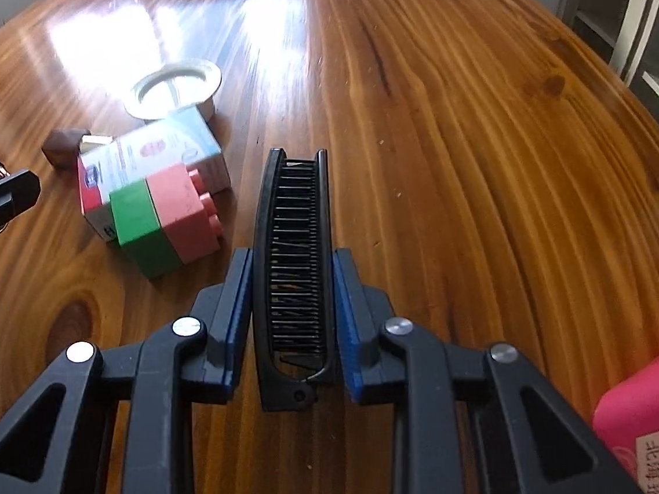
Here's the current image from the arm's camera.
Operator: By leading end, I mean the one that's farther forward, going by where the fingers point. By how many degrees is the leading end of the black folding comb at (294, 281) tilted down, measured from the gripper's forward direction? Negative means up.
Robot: -36
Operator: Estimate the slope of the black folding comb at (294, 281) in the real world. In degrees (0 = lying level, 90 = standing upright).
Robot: 4 degrees
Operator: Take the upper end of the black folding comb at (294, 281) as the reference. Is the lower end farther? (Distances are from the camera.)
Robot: no
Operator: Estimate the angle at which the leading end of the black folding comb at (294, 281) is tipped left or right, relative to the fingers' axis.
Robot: 0 degrees
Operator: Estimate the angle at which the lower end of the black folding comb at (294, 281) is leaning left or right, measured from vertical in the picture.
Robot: 0 degrees
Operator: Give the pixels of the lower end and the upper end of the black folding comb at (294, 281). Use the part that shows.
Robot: (294, 412) and (293, 148)
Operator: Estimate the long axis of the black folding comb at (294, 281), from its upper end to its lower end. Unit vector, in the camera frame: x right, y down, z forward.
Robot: [0.06, 0.89, -0.45]
